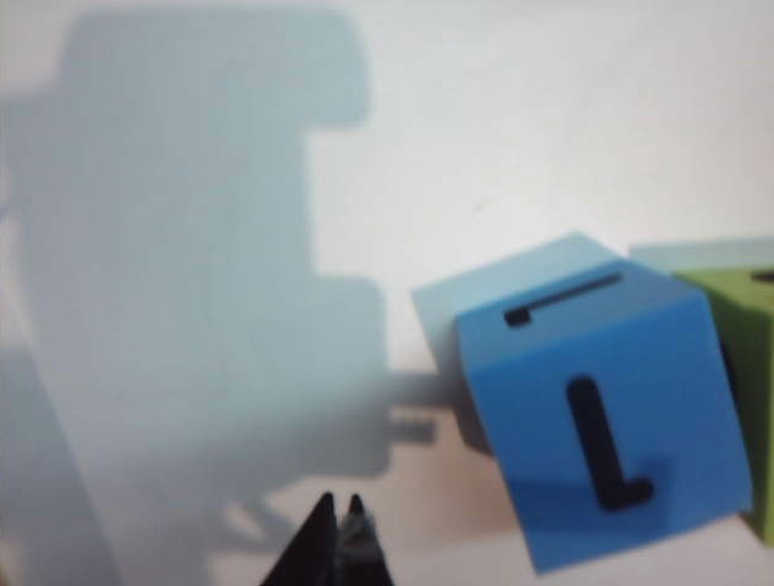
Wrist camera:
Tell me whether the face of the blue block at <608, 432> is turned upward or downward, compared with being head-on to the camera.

down

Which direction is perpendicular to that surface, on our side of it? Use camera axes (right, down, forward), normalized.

(-0.07, 0.21, -0.98)

